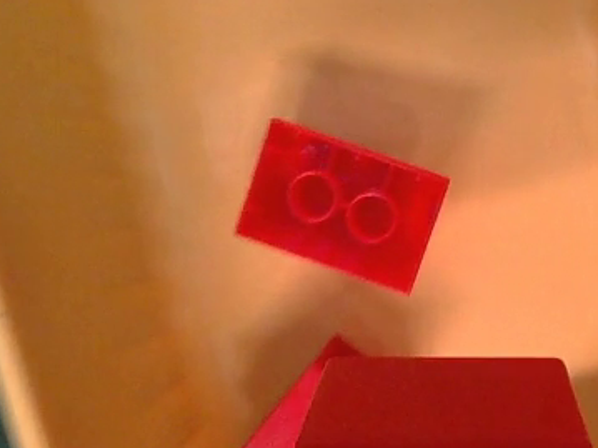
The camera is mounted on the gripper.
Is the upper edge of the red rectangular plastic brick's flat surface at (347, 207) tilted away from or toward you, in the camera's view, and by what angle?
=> Toward by 4°
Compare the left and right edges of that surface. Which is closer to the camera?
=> Right
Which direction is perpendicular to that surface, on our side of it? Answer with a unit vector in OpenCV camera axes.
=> (-0.22, 0.10, -0.97)
